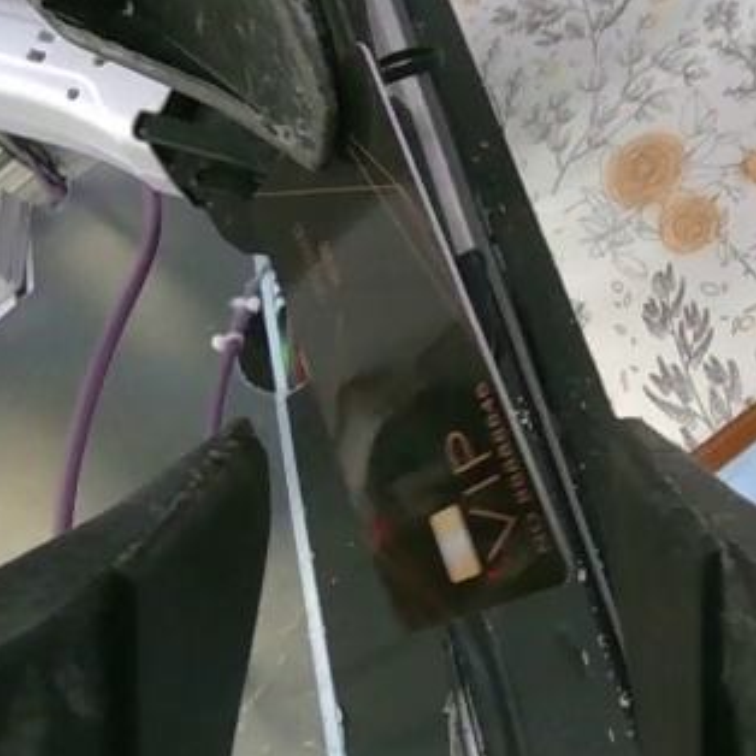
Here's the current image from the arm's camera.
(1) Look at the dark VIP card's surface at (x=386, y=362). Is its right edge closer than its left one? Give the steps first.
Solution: Normal (right, down, forward): (-0.74, 0.12, -0.67)
Result: Yes.
